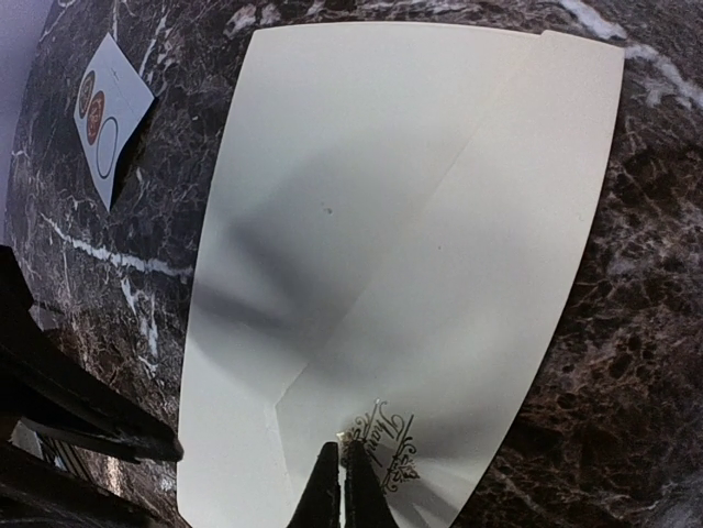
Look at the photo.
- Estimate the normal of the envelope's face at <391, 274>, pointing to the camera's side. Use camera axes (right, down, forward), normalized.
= [-0.50, 0.03, -0.87]
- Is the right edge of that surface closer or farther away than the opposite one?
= closer
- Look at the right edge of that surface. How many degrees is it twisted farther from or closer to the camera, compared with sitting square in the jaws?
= closer to the camera by 31°
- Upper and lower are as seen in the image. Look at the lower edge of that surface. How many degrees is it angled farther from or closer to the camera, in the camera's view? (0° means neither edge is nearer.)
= farther from the camera by 3°
